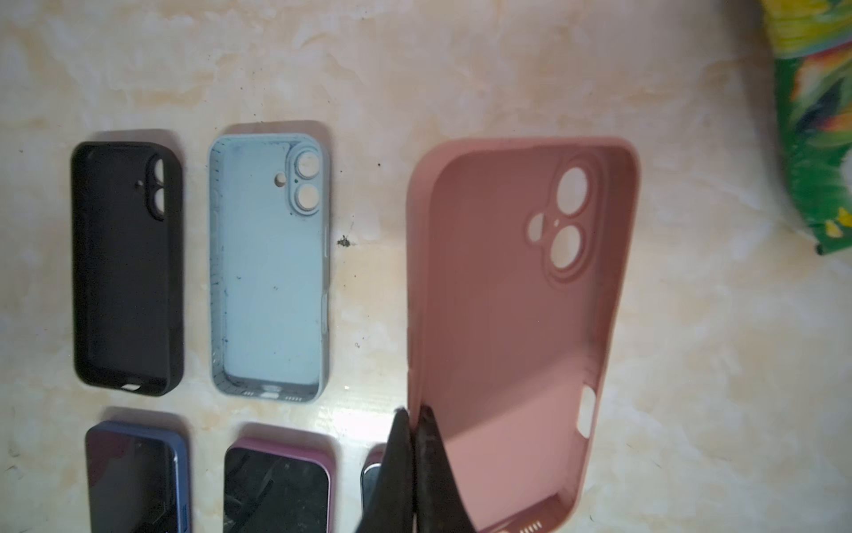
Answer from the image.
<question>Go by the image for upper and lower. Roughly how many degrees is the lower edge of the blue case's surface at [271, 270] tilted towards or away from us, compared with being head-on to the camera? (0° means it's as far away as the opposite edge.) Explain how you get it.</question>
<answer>Normal (right, down, forward): x=-0.08, y=0.10, z=-0.99
Result: 7° away.</answer>
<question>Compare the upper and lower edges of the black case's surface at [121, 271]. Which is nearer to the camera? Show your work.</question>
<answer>Normal (right, down, forward): x=-0.05, y=0.11, z=-0.99
Result: Upper.</answer>
